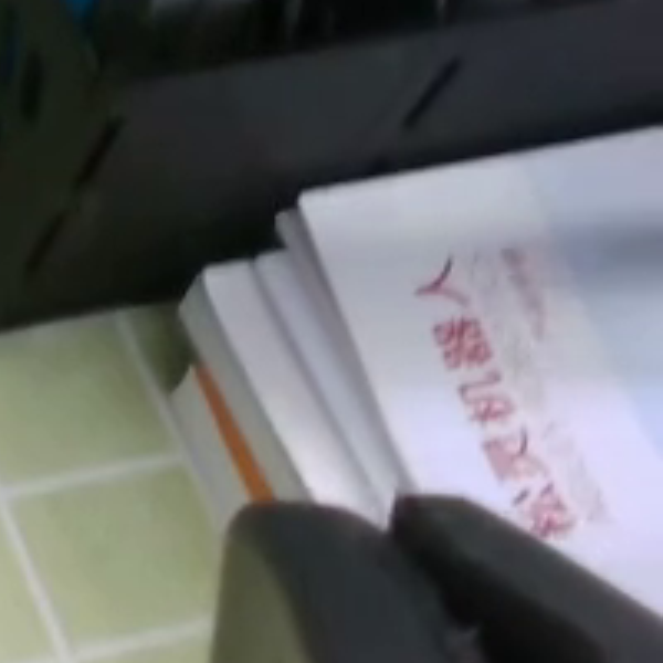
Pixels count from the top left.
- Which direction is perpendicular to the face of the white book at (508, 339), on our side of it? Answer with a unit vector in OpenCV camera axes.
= [0.27, -0.51, -0.82]
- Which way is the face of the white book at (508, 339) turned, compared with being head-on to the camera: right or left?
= right
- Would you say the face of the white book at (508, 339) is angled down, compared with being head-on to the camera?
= nope
